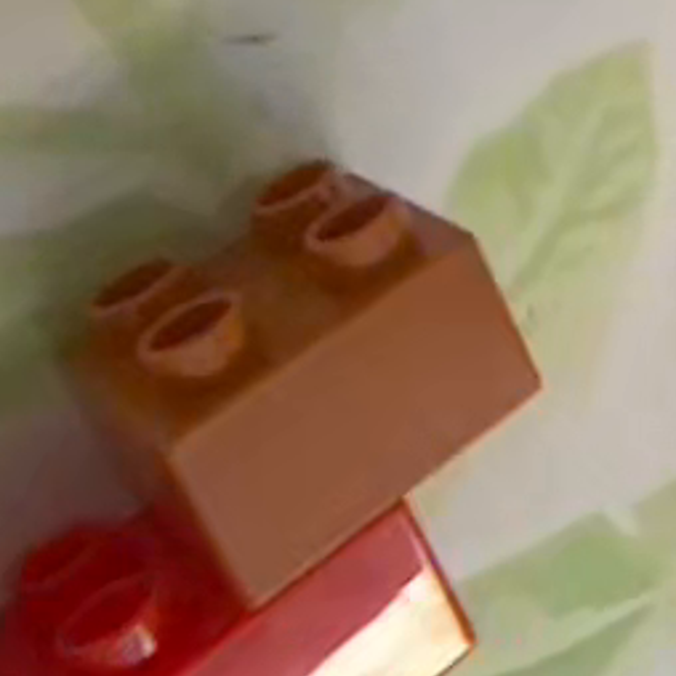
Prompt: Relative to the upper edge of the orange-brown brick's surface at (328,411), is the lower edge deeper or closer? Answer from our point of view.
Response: Deeper.

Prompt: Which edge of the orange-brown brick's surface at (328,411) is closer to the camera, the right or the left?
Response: Left.

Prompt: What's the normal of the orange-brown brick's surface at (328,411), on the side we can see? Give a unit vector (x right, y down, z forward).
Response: [0.39, 0.23, -0.89]

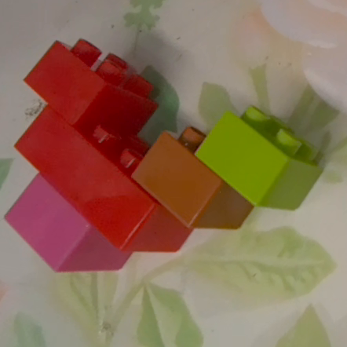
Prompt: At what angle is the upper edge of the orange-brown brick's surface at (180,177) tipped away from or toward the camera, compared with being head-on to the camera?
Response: 7 degrees away.

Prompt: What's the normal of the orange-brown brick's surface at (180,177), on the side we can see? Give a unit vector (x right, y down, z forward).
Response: [-0.56, -0.11, -0.82]

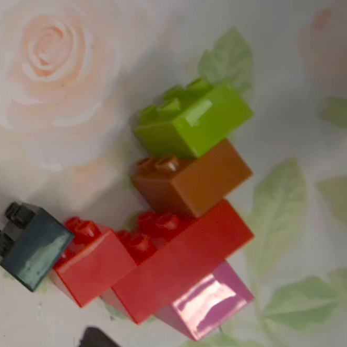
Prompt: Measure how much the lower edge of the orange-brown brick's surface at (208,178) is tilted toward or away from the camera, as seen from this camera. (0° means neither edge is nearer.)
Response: 0 degrees.

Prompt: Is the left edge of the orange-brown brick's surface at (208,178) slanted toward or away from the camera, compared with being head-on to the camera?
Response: Toward.

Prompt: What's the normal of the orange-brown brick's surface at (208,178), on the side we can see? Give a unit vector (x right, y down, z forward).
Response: [0.55, -0.02, -0.84]

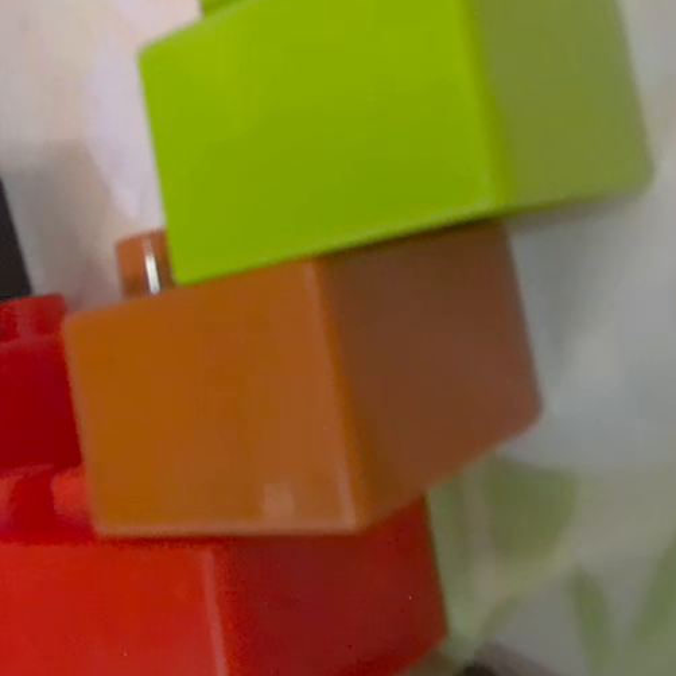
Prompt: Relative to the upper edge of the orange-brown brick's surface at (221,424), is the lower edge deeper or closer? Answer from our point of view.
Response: Deeper.

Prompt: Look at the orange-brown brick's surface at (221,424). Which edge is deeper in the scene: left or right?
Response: Left.

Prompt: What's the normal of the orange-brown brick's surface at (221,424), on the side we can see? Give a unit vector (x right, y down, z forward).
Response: [-0.54, 0.15, -0.83]

